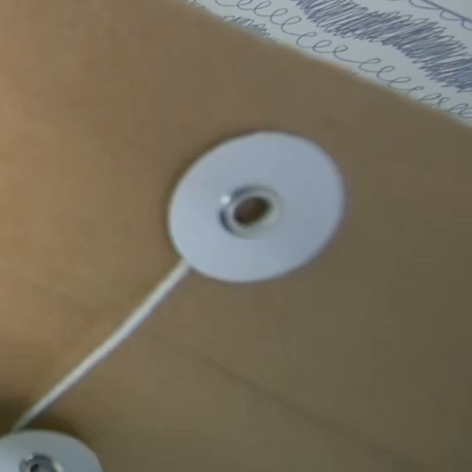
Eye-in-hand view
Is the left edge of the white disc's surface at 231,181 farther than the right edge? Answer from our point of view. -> No.
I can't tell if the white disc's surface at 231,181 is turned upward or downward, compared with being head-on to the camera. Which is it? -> Down.
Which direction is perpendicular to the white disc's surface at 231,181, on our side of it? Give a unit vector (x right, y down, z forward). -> (0.48, 0.38, -0.79)
